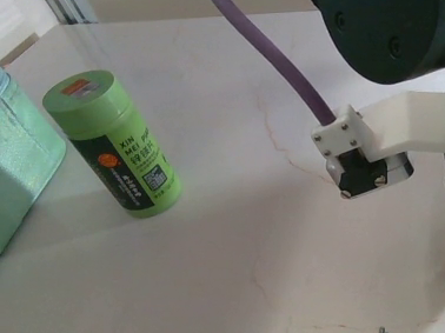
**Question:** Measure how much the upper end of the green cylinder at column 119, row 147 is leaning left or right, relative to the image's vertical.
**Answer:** Left by 35°.

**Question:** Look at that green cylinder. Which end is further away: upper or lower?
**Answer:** Lower.

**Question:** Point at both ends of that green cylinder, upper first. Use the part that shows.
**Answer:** column 70, row 77 and column 163, row 210

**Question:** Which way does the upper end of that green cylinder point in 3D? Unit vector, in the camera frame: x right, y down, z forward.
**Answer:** x=-0.35, y=-0.74, z=-0.58

